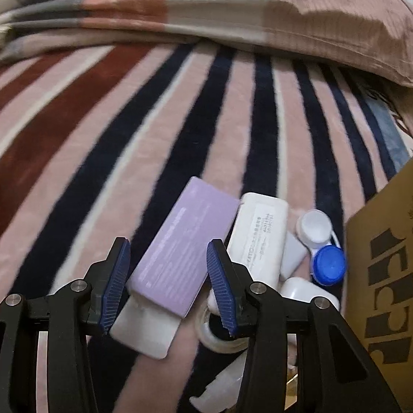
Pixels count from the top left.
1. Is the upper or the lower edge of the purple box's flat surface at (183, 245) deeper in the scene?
upper
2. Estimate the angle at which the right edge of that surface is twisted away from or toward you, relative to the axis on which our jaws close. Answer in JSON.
{"direction": "away", "degrees": 1}
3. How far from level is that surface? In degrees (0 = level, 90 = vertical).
2 deg
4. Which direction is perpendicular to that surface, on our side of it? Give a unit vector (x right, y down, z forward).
[0.17, -0.44, -0.88]
